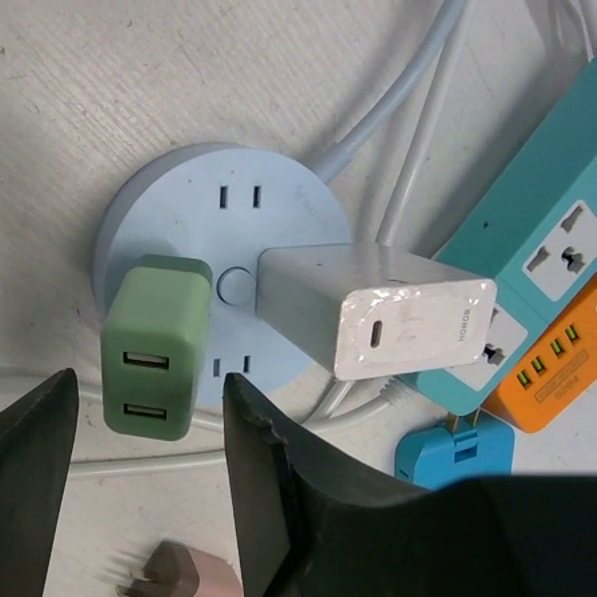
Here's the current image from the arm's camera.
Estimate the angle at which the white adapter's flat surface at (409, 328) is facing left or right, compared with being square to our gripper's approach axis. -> 18° right.
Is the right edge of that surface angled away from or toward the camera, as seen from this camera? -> Away.
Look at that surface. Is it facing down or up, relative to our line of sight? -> Down.
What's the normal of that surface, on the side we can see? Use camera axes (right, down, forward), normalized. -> [0.47, 0.29, -0.83]
